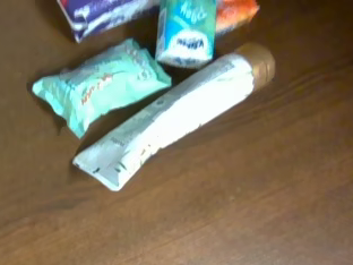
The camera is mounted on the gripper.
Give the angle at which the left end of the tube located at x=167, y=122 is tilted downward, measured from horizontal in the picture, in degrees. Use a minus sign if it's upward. 34
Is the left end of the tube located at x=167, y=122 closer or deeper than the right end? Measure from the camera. closer
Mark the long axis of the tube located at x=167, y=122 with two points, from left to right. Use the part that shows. x=84, y=178 and x=269, y=51
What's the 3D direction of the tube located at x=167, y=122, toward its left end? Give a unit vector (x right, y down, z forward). [-0.73, 0.52, -0.45]
